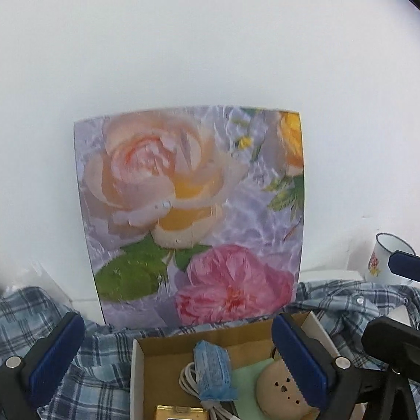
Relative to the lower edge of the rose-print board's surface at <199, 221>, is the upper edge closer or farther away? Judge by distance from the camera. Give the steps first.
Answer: Normal (right, down, forward): x=0.17, y=0.13, z=-0.98
Result: Closer
